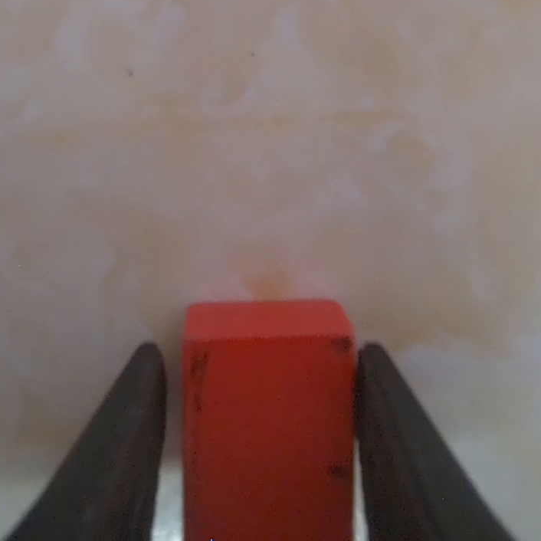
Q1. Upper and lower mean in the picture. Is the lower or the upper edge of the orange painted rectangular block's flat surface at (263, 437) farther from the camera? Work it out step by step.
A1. Normal (right, down, forward): [0.08, 0.31, -0.95]
Result: Lower

